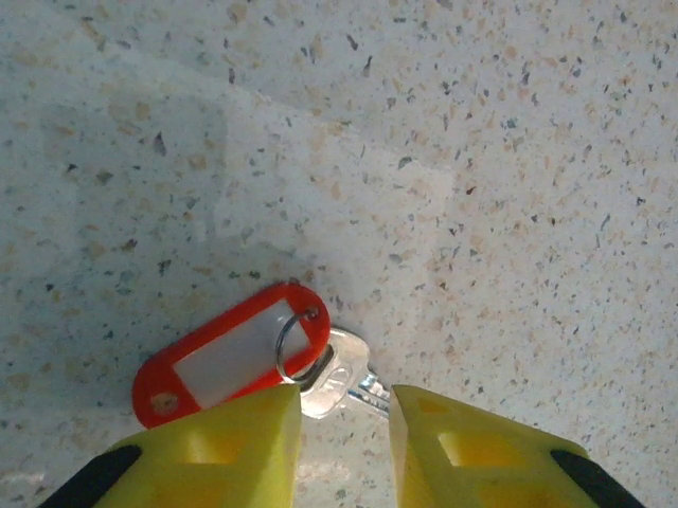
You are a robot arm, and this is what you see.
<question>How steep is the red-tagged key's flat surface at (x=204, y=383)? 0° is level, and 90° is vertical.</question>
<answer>3°</answer>
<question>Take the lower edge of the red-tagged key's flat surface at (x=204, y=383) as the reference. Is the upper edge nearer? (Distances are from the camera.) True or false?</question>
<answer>true</answer>
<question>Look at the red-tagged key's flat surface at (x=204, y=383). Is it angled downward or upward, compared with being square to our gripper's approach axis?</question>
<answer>up</answer>
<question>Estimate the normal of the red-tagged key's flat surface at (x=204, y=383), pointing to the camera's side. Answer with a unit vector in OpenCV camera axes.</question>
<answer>(0.37, 0.18, -0.91)</answer>
